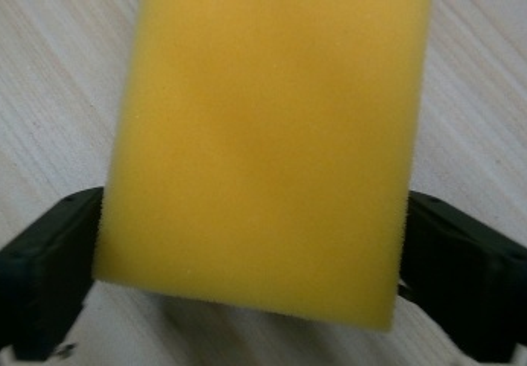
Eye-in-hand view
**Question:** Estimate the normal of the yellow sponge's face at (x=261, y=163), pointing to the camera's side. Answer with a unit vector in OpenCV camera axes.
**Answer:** x=0.08, y=-0.06, z=-1.00

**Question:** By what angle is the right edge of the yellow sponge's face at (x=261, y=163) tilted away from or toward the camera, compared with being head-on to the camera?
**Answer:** 4° away

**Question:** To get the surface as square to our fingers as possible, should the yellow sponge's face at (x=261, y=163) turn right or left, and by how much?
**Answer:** Turn it 4° right

